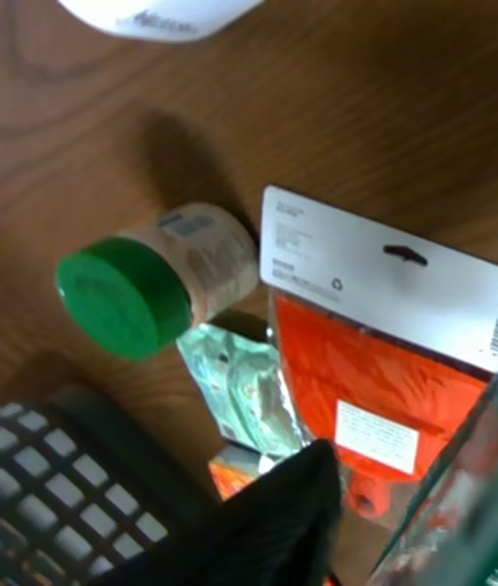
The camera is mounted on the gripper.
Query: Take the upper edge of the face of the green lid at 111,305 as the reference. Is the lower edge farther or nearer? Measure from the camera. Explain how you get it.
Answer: Normal (right, down, forward): (-0.63, 0.42, -0.65)
Result: farther
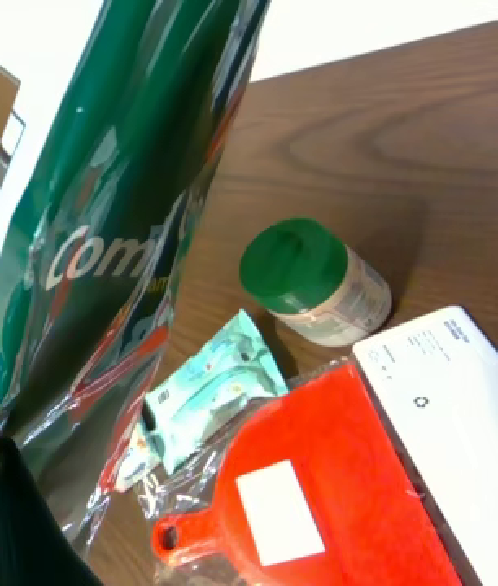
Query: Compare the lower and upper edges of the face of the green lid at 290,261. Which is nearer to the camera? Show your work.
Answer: Normal (right, down, forward): (-0.51, -0.47, -0.72)
Result: lower
